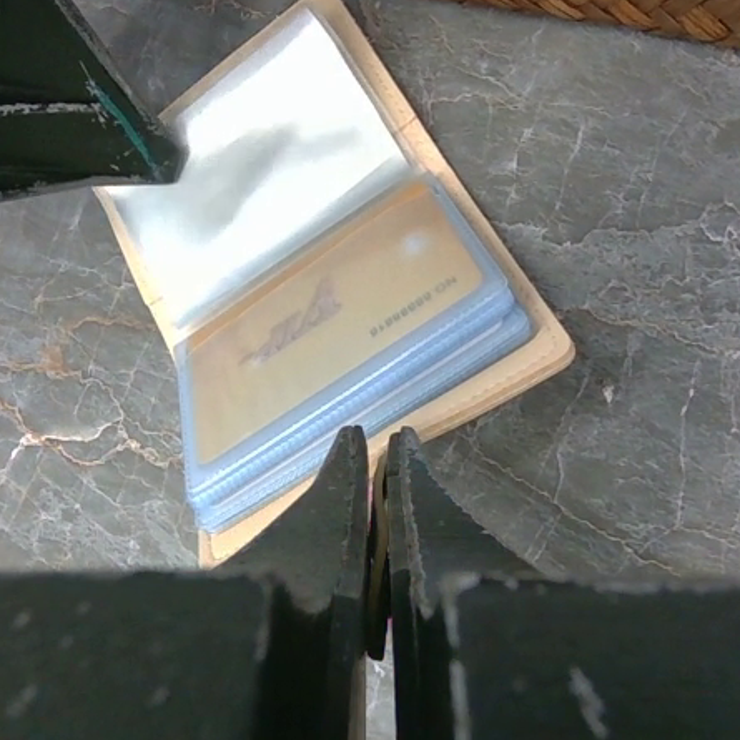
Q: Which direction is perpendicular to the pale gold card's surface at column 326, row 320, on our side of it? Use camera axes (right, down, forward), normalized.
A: (-0.51, -0.50, -0.70)
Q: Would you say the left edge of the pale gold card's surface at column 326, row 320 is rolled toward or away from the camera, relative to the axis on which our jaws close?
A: away from the camera
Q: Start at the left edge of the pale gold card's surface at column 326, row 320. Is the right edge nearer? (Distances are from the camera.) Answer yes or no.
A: yes
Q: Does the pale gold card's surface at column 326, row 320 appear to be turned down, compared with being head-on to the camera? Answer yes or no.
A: no
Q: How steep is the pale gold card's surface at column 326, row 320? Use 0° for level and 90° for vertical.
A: 27 degrees
